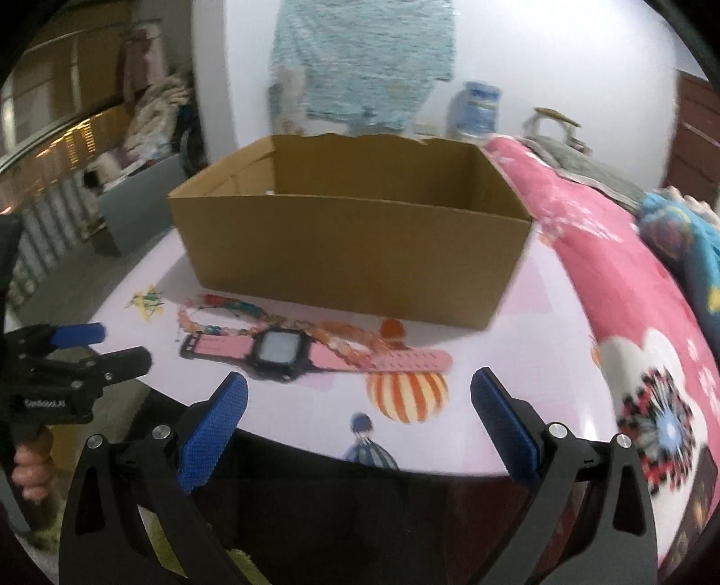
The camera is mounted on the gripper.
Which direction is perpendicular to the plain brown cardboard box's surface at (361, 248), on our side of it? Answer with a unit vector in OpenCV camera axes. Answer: (-0.20, 0.72, -0.66)
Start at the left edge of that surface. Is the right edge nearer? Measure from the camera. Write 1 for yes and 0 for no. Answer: 1
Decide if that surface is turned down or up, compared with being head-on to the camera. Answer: Down
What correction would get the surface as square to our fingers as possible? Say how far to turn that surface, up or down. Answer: Turn it 34° up
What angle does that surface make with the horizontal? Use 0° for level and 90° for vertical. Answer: 89°
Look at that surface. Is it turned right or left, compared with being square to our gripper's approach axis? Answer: Left
